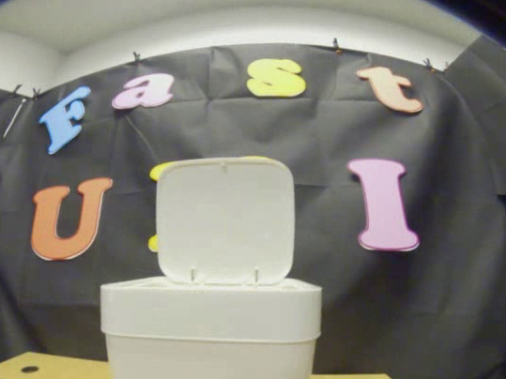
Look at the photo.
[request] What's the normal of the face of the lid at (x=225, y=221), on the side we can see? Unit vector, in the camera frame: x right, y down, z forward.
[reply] (-0.05, -0.25, -0.97)
